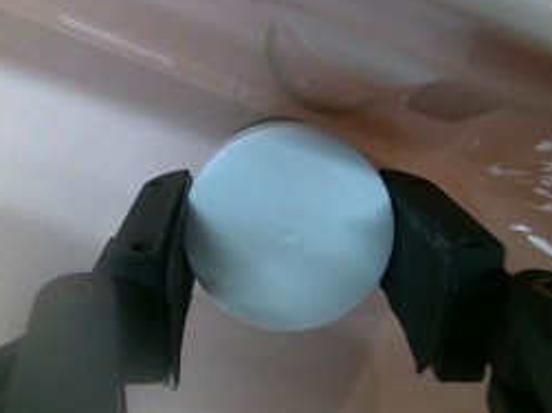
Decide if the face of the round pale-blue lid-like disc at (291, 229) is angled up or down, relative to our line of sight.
down
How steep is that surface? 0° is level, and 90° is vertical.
1 deg
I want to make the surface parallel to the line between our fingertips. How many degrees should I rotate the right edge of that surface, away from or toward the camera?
turn it 1 deg away from the camera
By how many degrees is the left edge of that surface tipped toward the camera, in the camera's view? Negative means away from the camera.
5
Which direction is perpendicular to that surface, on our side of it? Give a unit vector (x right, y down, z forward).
(0.06, 0.16, -0.99)
